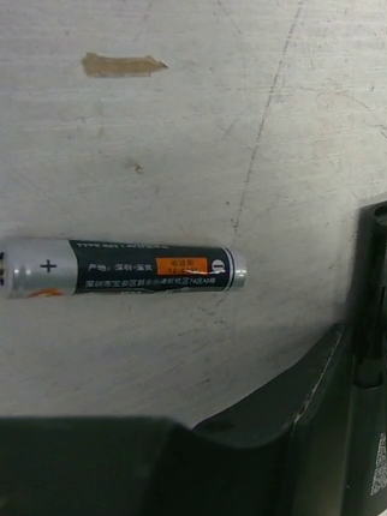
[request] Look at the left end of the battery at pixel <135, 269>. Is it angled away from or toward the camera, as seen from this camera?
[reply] toward the camera
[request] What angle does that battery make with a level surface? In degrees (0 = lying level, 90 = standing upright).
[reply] 2°
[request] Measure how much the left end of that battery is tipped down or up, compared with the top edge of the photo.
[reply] 1° up
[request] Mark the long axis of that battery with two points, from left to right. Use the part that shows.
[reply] <0, 266> and <245, 271>
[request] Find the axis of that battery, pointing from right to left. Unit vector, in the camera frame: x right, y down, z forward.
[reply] x=-0.92, y=-0.03, z=-0.40
